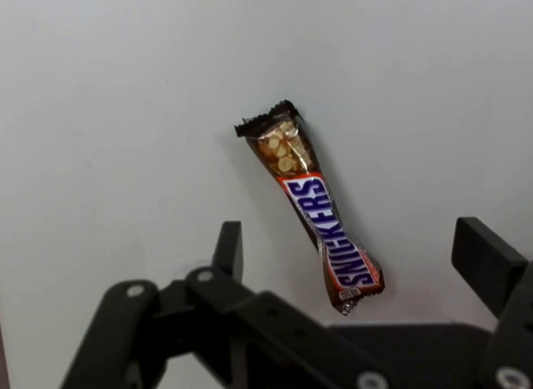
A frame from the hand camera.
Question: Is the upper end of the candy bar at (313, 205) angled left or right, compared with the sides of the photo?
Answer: Left.

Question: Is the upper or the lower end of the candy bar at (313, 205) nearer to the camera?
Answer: Upper.

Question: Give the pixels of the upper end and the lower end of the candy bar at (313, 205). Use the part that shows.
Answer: (263, 108) and (365, 306)

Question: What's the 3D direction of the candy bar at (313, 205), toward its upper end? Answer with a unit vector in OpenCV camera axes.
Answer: (-0.47, -0.87, -0.17)

